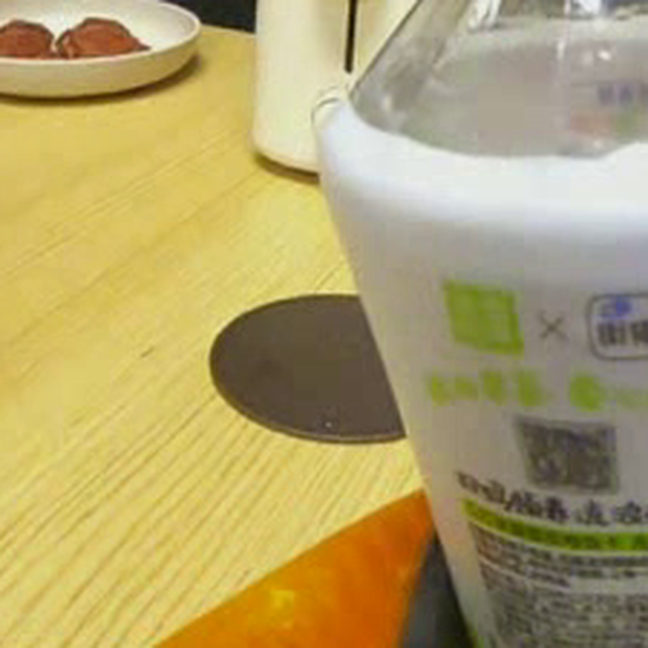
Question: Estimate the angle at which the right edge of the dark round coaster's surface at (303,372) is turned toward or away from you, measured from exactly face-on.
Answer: 5 deg away

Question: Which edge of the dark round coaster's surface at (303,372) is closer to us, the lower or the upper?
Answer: lower

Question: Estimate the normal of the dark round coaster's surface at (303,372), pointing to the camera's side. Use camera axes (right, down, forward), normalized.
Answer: x=0.08, y=-0.81, z=-0.59

